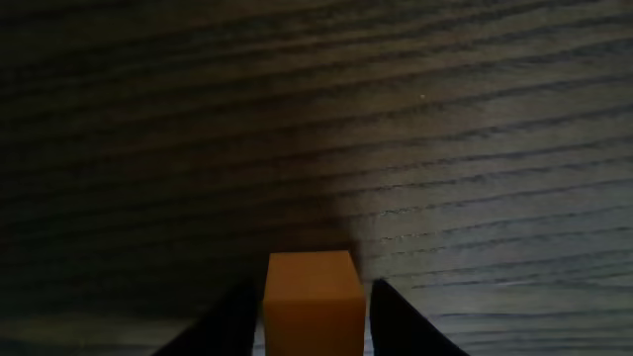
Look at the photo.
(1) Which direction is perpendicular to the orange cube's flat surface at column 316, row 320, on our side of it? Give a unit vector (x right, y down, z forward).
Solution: [0.10, 0.11, -0.99]
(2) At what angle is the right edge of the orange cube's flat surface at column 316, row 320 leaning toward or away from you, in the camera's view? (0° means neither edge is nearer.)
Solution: 6° away
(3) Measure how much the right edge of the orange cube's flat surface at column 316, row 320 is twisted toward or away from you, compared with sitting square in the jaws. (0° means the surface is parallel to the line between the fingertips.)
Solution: 8° away
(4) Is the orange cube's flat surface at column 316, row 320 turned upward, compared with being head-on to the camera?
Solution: no
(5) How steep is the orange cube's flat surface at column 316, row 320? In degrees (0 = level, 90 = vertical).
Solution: 5°
